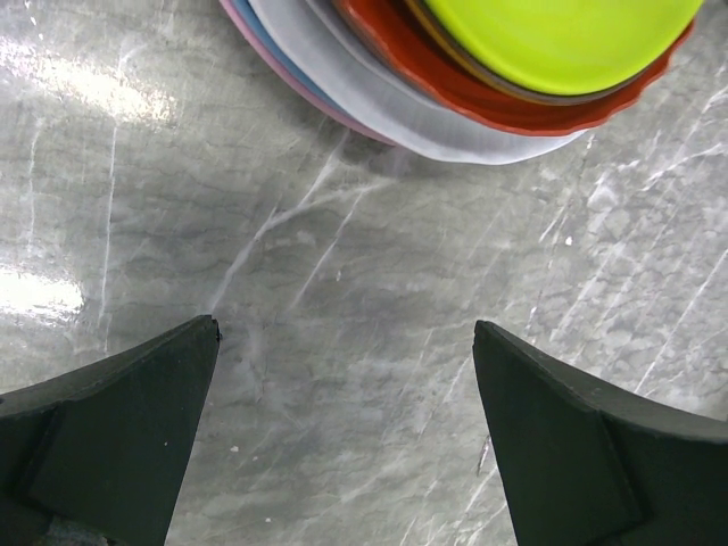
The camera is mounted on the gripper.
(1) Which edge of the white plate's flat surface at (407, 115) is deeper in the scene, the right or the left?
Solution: The right edge.
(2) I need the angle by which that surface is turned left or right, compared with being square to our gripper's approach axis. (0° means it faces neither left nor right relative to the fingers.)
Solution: Right by 28°.
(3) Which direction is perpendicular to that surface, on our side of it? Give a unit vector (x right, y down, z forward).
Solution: (0.41, 0.34, -0.85)
